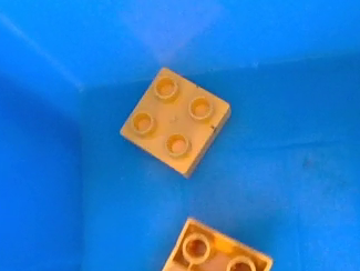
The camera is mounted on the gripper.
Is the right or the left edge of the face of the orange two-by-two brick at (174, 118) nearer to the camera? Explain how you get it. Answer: Normal (right, down, forward): (-0.15, -0.22, -0.96)
Result: right
